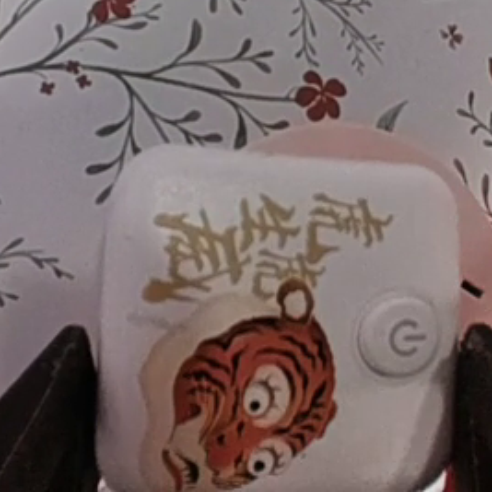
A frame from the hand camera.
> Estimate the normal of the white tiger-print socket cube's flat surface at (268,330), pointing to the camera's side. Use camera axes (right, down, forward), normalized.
x=0.24, y=-0.02, z=-0.97
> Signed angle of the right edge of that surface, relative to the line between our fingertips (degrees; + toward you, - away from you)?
-16
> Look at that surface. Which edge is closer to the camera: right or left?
left
